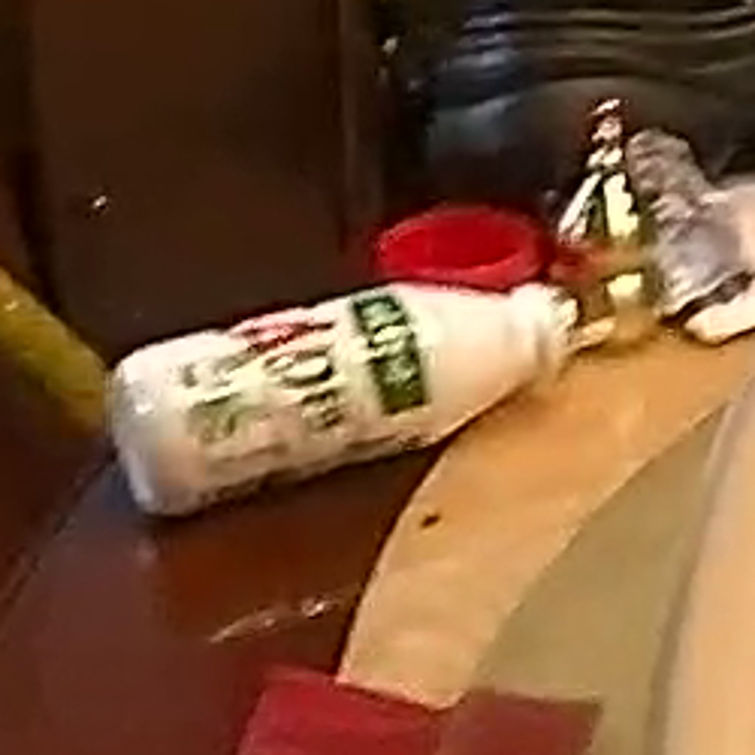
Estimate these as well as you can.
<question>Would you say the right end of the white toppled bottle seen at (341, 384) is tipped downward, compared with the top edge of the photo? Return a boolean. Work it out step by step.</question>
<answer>Ends: right (572, 329); left (112, 444)
Result: False</answer>
